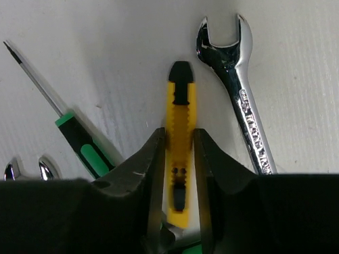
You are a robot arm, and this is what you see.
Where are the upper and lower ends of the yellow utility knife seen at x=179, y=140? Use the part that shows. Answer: x=182, y=61 and x=175, y=227
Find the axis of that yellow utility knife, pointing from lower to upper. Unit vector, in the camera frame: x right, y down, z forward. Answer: [0.03, -0.95, -0.31]
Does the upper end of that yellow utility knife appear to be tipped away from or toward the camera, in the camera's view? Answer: Toward the camera
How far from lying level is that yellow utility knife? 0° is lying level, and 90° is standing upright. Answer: 3 deg
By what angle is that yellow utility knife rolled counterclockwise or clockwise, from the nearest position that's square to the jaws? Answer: Clockwise by 4 deg
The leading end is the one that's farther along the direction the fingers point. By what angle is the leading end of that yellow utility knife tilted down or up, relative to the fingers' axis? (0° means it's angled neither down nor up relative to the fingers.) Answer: Up by 53 deg
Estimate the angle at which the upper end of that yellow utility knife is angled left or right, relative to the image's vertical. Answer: Right by 2 deg
